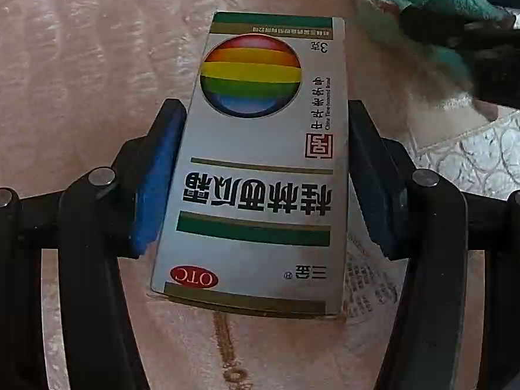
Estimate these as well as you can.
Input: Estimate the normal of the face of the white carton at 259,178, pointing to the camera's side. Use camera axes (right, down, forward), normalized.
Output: [-0.04, -0.28, -0.96]
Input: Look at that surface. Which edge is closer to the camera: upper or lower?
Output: Lower.
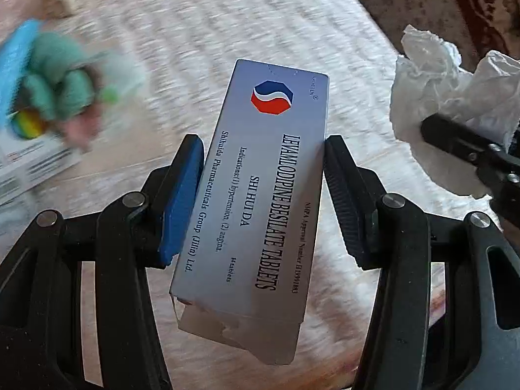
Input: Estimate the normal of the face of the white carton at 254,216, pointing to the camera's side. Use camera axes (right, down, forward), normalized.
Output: [0.07, -0.35, -0.94]
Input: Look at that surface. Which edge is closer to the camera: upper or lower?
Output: Lower.
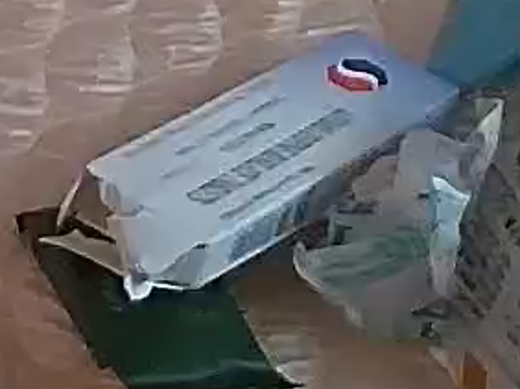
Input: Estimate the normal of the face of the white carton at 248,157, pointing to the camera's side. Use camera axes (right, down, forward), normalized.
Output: [0.06, -0.77, -0.64]
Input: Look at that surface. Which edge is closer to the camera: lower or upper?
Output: Lower.
